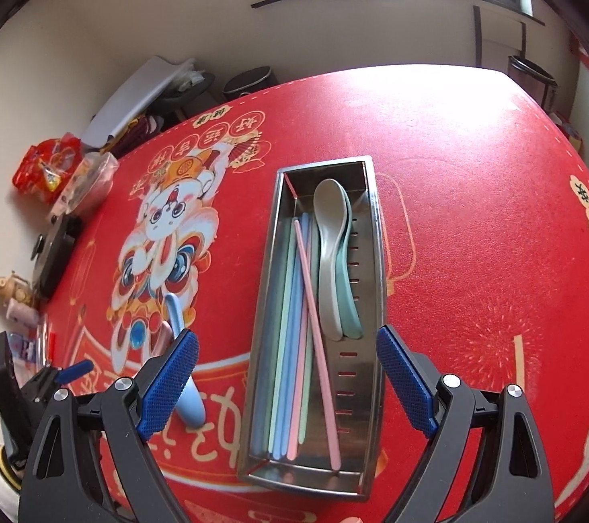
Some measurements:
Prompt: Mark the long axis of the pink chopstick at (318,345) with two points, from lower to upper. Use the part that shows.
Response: (337,470) and (295,218)

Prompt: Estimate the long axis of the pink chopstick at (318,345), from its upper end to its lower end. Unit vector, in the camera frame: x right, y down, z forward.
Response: [0.15, 0.89, -0.44]

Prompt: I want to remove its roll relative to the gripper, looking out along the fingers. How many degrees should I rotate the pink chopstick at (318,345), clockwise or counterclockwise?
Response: turn it clockwise by 10°

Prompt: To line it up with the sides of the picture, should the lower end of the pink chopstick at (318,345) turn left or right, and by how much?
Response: turn it left by 9°

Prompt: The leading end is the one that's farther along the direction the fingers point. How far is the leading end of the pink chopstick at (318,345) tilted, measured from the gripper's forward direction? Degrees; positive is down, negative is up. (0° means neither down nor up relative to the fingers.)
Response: -50

